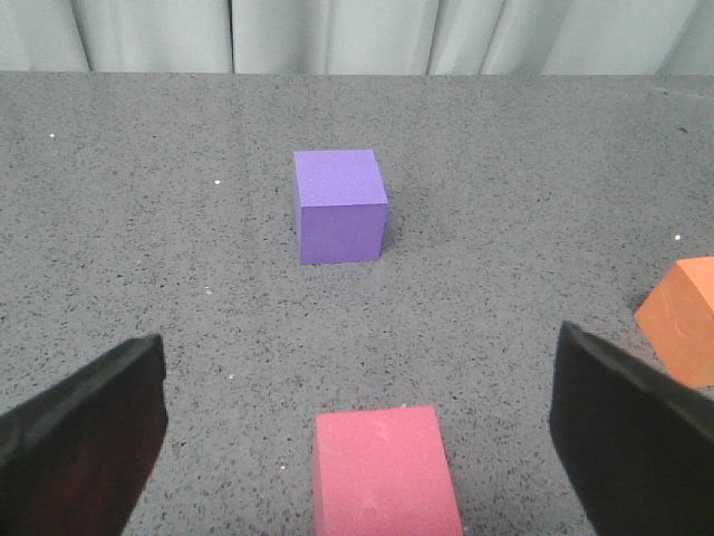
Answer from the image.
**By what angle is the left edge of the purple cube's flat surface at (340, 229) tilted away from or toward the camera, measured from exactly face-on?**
11 deg toward.

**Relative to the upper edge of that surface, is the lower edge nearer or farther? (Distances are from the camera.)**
Farther.

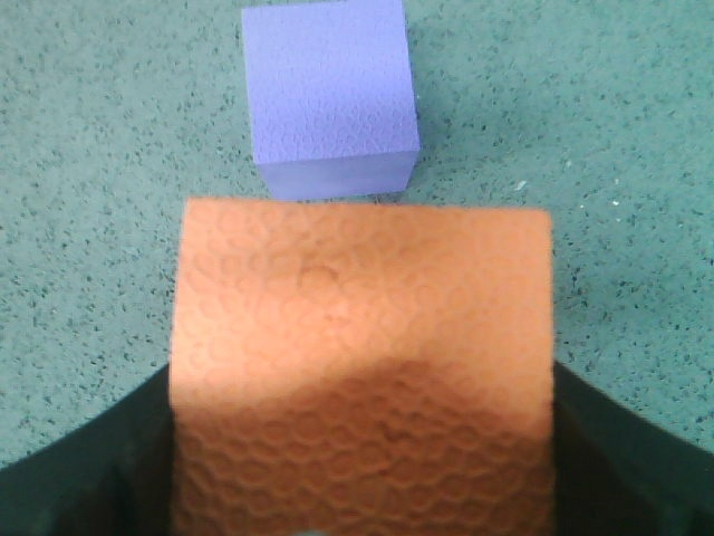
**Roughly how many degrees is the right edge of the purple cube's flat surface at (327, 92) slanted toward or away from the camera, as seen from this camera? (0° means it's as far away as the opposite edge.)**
4 deg toward.

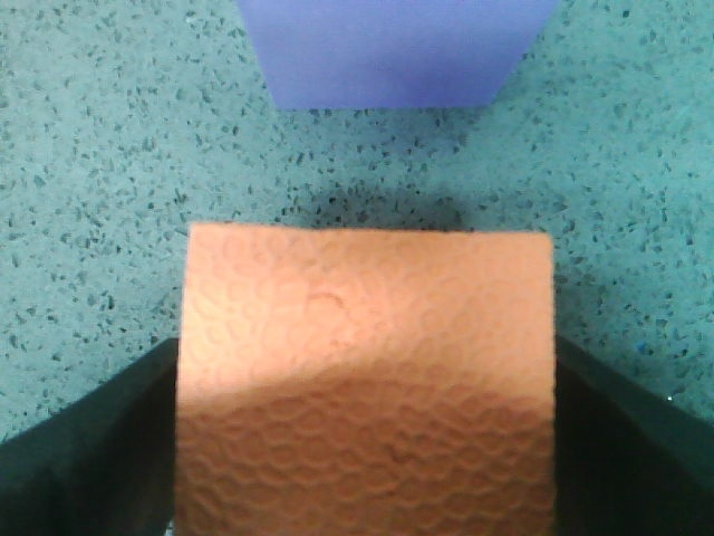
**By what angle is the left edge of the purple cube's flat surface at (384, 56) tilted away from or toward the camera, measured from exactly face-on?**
4 deg toward.

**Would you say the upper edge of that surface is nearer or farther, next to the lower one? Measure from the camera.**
Nearer.

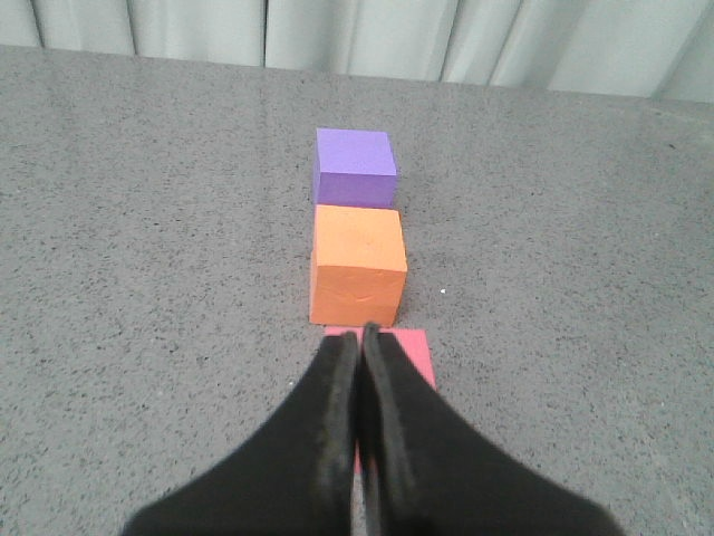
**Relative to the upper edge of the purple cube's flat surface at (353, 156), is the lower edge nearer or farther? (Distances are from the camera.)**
Nearer.

